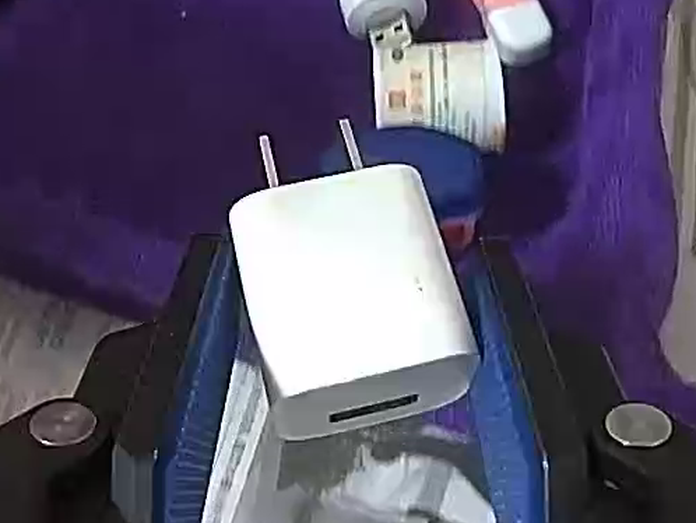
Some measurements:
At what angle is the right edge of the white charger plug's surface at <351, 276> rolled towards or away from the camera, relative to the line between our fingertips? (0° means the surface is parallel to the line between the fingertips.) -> Towards by 2 degrees
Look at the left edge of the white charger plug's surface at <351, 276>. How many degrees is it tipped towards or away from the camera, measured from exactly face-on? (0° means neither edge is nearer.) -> Away by 2 degrees
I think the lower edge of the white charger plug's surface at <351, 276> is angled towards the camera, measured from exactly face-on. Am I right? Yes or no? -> Yes
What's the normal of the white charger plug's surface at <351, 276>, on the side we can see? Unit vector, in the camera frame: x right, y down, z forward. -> (-0.04, -0.30, -0.95)
